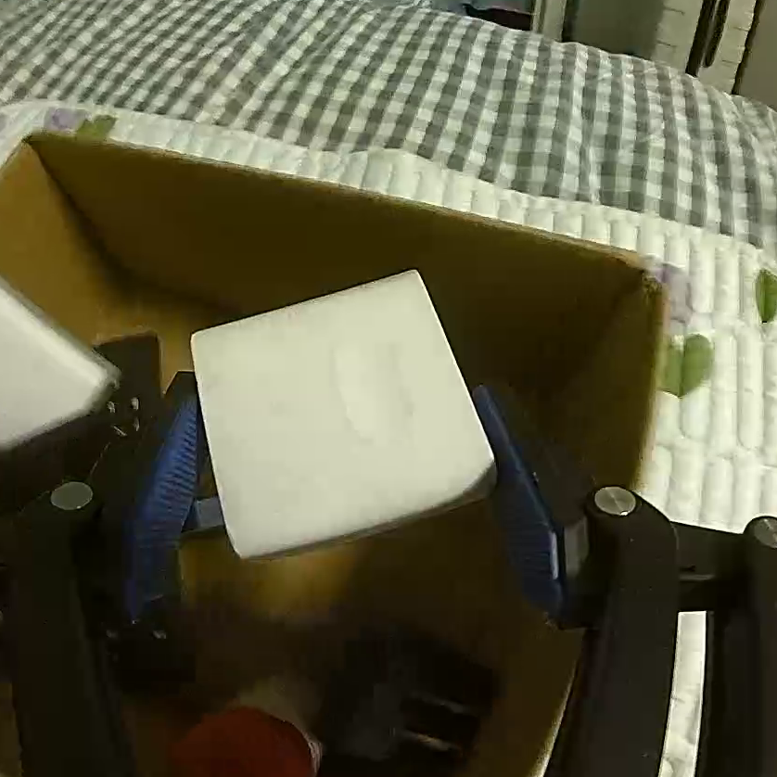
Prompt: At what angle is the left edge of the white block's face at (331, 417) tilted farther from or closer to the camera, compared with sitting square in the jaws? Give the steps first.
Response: Normal (right, down, forward): x=0.04, y=-0.38, z=-0.93
Line between the fingertips: x=1.00, y=-0.01, z=0.08
Result: Farther from the camera by 2 deg

